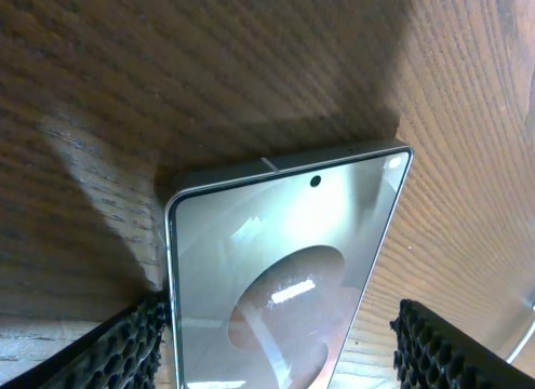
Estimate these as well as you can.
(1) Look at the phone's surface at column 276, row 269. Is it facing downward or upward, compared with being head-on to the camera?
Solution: downward
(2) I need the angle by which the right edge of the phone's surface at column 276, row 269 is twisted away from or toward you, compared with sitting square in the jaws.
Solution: away from me by 32°
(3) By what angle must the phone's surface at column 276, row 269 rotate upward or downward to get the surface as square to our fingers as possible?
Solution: turn it upward by 9°
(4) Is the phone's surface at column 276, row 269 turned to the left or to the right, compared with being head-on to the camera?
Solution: to the right
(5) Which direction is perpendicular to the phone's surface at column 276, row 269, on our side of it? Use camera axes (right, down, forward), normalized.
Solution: [0.51, 0.49, -0.71]
